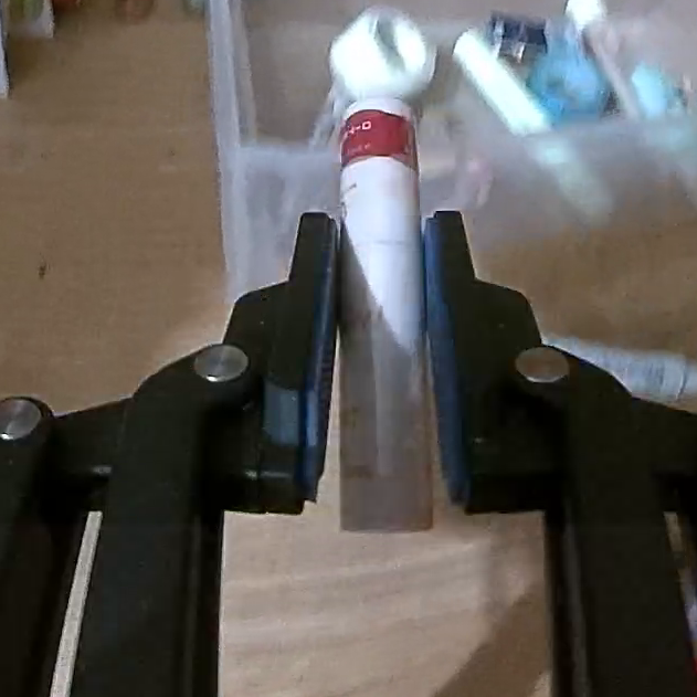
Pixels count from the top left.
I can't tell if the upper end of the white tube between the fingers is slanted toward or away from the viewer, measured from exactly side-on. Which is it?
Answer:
away
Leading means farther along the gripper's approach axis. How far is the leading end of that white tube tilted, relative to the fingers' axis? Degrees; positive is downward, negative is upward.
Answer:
-39
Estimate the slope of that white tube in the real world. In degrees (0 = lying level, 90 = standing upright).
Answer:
14 degrees
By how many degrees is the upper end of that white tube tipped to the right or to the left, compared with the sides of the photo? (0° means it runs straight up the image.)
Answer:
3 degrees left
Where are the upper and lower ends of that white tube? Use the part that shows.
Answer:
[373, 98] and [393, 531]
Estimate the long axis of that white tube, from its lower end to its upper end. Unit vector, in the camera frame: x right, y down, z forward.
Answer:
[-0.02, -0.98, 0.21]
